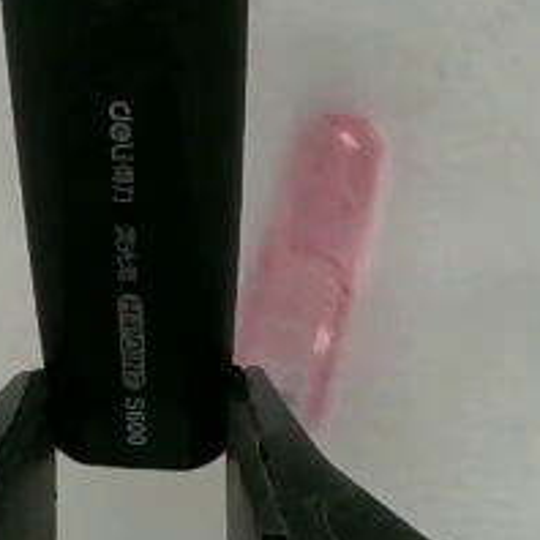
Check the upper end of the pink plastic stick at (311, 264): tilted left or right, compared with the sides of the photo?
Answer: right
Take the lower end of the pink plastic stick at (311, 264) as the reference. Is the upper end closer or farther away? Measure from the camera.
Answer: closer
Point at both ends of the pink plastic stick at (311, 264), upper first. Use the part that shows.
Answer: (348, 113) and (273, 415)
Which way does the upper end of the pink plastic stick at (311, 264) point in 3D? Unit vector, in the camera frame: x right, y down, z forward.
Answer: (0.23, -0.95, -0.24)
